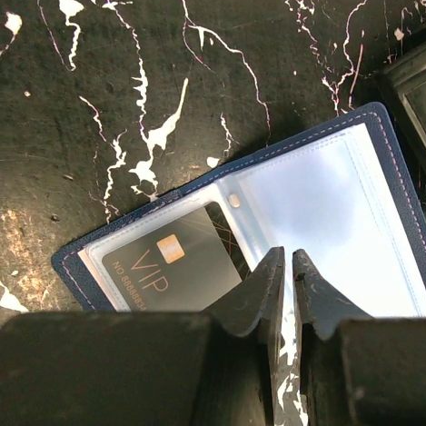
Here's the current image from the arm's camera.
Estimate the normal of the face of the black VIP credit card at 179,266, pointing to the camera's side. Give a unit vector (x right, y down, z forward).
(0.21, 0.09, -0.97)
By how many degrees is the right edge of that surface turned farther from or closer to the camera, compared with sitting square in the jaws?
25° farther from the camera
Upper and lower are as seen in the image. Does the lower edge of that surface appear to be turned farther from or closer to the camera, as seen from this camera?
farther from the camera
